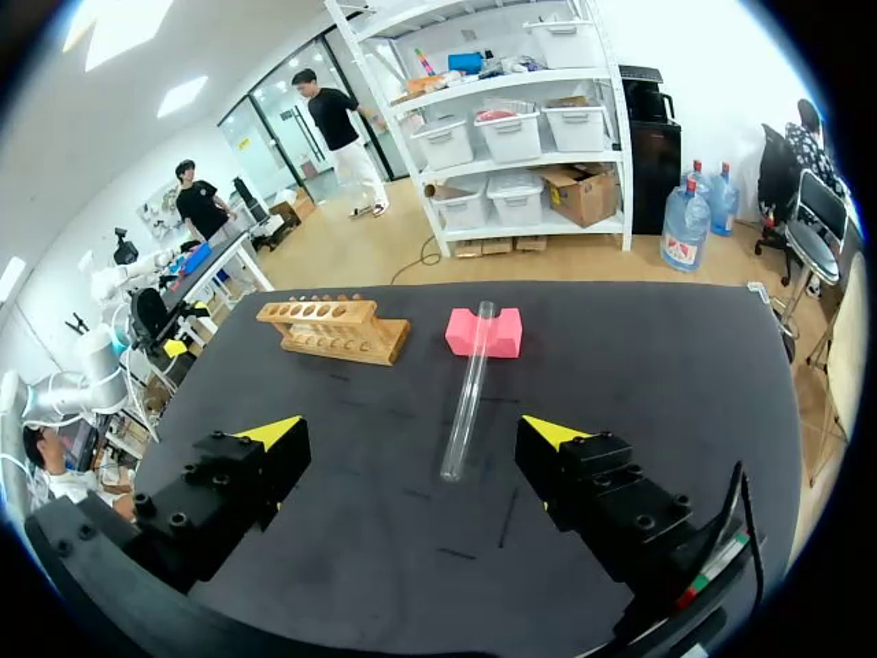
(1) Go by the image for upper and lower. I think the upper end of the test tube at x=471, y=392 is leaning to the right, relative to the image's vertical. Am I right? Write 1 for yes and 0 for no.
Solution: 1
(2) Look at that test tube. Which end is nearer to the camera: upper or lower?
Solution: lower
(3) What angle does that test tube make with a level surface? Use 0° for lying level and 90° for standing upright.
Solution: 9 degrees
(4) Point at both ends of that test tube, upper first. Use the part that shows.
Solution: x=488, y=301 and x=450, y=482
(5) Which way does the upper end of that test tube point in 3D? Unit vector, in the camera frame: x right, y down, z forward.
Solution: x=0.22, y=-0.86, z=0.45
